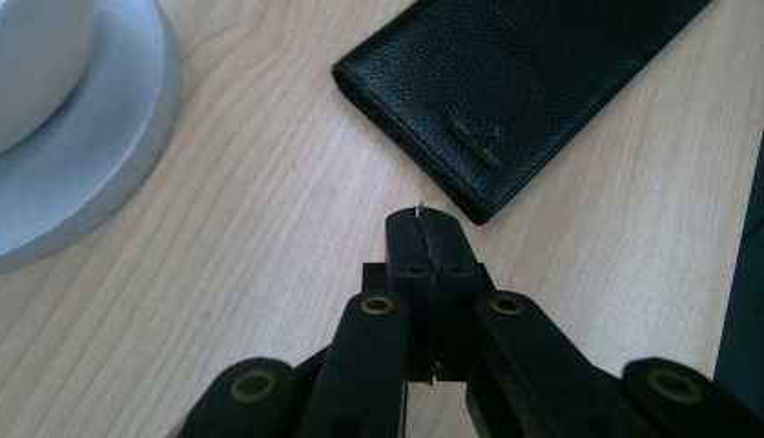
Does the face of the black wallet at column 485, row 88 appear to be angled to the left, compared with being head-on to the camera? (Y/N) N
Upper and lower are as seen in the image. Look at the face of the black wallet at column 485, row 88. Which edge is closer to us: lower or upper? Lower.
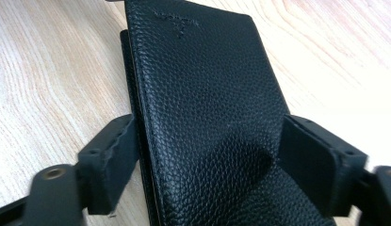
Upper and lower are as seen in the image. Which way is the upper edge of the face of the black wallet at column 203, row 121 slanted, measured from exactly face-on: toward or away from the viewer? Away.
